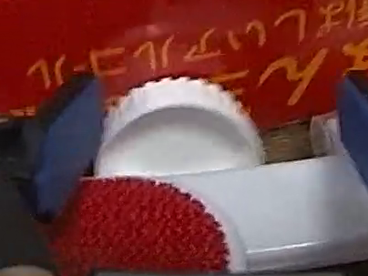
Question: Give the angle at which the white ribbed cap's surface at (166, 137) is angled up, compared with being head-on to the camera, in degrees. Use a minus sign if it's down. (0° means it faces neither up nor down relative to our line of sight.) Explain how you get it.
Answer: Normal (right, down, forward): [0.02, 0.19, -0.98]
Result: -11

